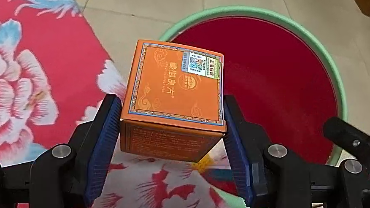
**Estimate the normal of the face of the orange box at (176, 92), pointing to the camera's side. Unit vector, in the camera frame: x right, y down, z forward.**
(0.16, -0.40, -0.90)

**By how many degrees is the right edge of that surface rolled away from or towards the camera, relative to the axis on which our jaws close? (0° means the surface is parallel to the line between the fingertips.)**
away from the camera by 6°

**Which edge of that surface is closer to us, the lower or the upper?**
the lower edge

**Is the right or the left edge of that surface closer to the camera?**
the left edge

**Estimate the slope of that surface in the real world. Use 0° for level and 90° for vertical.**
8°

